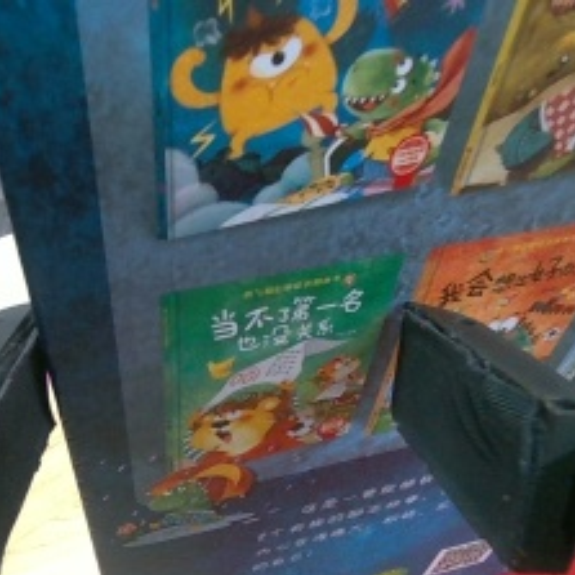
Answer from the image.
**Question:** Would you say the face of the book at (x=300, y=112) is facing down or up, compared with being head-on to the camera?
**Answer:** down

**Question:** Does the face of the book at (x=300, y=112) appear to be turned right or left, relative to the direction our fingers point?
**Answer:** right

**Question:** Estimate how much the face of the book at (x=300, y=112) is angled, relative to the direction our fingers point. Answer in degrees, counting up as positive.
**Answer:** -19

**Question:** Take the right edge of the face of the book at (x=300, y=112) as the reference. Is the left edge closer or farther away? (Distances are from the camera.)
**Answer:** closer

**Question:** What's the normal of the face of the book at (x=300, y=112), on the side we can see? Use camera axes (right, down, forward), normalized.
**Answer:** [0.38, 0.57, -0.73]

